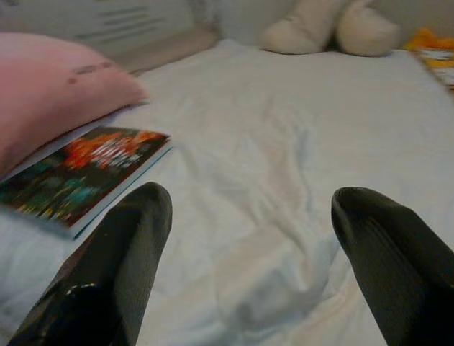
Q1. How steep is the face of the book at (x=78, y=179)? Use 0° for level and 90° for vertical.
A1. 3 deg

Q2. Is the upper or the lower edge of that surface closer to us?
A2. lower

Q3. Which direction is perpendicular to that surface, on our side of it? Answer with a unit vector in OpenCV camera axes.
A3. [-0.05, -0.82, -0.58]

